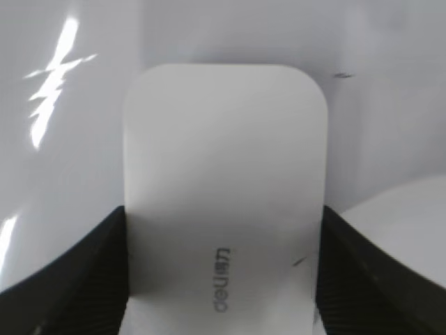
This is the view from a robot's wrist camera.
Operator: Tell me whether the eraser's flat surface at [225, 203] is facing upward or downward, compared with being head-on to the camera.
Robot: down
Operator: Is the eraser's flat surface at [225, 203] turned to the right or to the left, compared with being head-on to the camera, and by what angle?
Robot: 0 deg
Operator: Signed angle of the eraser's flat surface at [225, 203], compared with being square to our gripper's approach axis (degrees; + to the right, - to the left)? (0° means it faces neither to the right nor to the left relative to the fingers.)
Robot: -2
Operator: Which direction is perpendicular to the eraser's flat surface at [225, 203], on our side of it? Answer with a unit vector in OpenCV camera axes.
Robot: [-0.01, 0.17, -0.98]
